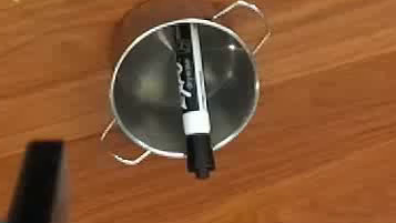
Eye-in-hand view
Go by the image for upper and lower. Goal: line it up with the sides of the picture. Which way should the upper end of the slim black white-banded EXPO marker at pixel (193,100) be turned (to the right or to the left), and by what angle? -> turn it right by 6 degrees
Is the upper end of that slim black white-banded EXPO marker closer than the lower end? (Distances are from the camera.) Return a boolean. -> false
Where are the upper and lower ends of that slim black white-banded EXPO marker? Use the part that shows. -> (185,23) and (202,178)
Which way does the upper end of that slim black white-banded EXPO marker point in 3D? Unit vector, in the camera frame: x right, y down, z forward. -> (-0.11, -0.98, 0.16)
